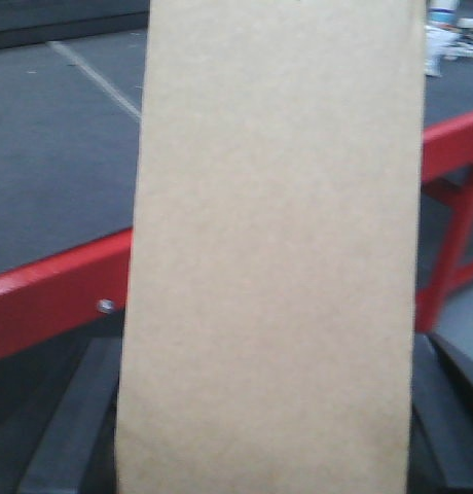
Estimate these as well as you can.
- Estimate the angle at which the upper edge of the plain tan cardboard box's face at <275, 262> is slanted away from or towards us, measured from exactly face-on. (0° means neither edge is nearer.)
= 0 degrees
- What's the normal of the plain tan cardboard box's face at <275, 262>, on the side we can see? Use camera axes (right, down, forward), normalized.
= x=-0.06, y=-0.02, z=-1.00
